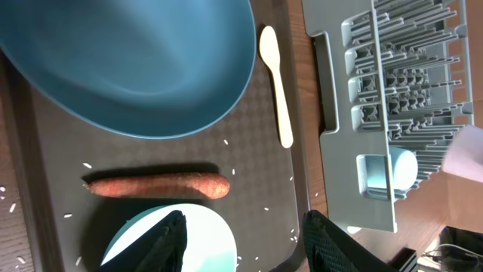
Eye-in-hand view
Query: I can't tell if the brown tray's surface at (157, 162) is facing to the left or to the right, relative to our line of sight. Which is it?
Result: right
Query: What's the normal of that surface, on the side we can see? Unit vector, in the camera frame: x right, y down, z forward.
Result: [0.59, -0.02, -0.81]
